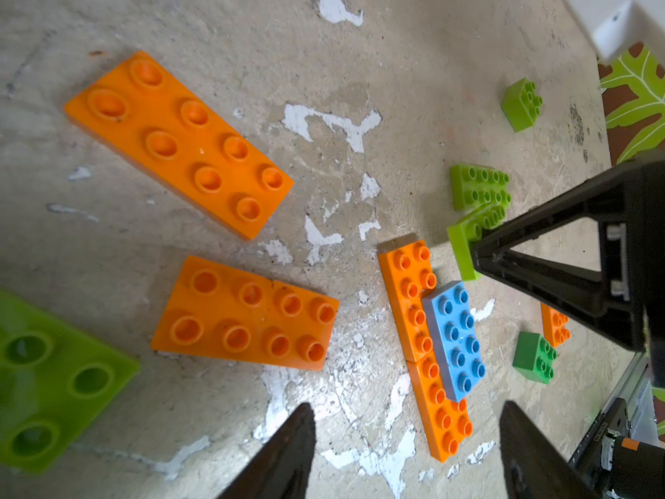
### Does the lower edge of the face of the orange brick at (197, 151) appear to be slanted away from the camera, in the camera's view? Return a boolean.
false

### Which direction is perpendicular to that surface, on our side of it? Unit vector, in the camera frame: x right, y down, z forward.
(0.43, -0.08, -0.90)

